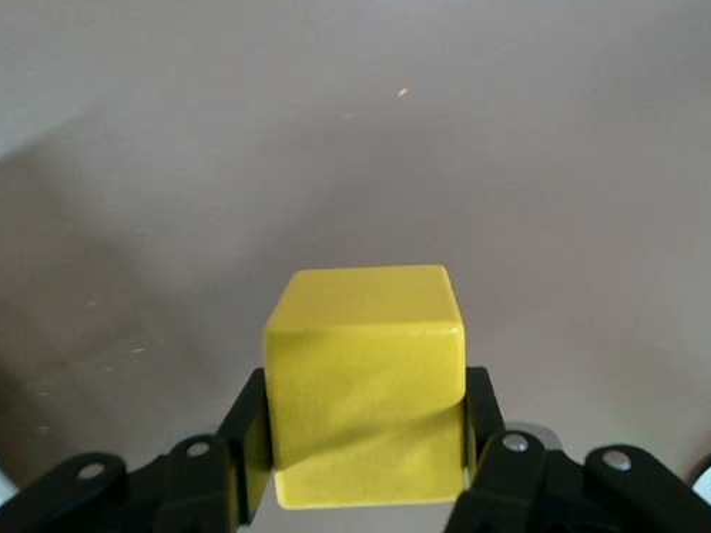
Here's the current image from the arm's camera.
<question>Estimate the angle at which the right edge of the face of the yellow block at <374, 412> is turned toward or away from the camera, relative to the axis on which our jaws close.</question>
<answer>1° toward.</answer>
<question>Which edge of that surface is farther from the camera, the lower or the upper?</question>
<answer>Lower.</answer>
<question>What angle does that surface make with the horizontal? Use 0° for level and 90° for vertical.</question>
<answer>9°.</answer>
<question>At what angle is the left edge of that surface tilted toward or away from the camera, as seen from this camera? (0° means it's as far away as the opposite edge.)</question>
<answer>3° away.</answer>
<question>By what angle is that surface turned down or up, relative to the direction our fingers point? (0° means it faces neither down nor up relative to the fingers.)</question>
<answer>1° down.</answer>
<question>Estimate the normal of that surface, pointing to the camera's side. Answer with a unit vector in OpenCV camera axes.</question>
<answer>[-0.09, 0.27, -0.96]</answer>
